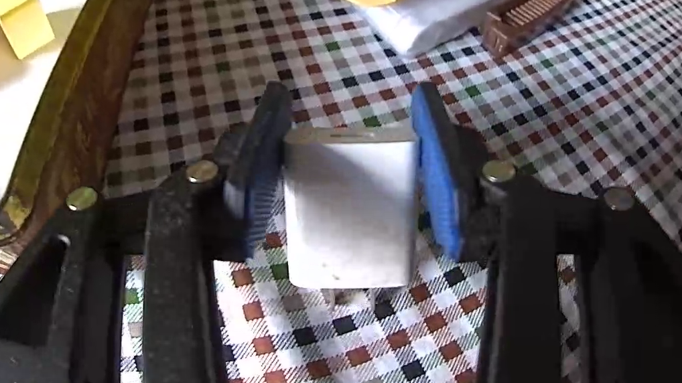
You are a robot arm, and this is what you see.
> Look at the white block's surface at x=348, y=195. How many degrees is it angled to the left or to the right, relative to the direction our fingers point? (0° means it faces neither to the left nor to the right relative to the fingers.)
To the left by 3 deg.
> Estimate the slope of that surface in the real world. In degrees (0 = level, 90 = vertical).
49 deg.
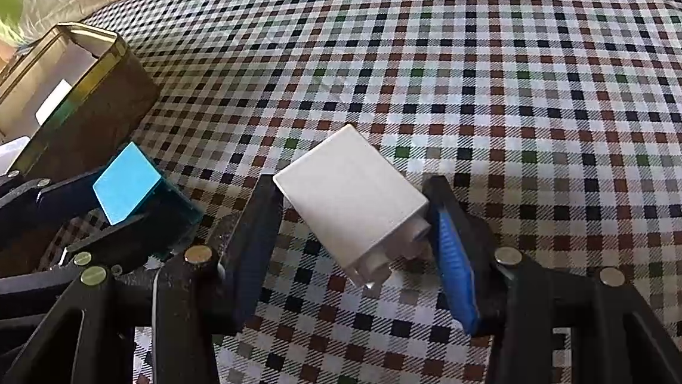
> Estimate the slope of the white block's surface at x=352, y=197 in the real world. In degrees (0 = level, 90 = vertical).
6 deg.
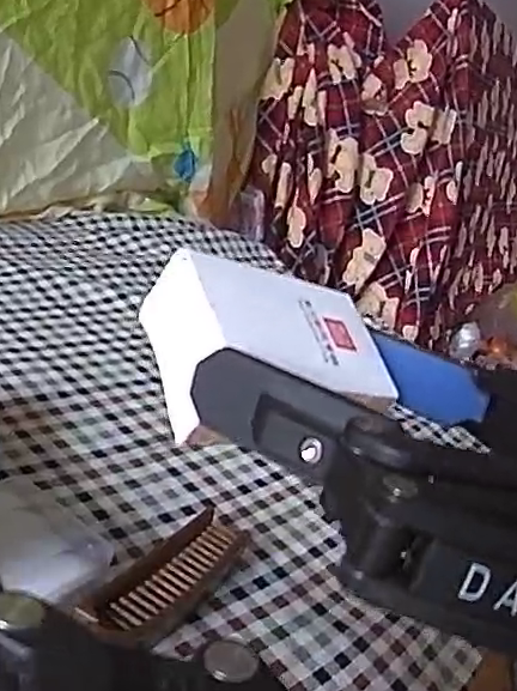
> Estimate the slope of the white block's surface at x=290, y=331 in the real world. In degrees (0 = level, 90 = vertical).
27 deg.
